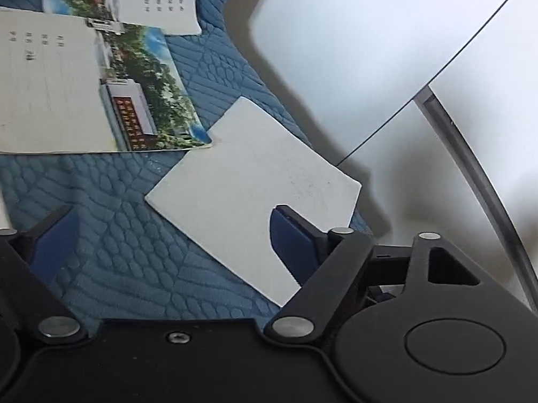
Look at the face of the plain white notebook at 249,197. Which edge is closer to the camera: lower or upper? Lower
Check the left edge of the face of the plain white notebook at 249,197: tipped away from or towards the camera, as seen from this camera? Towards
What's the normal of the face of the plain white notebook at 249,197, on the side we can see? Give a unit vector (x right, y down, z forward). x=0.54, y=-0.49, z=-0.69
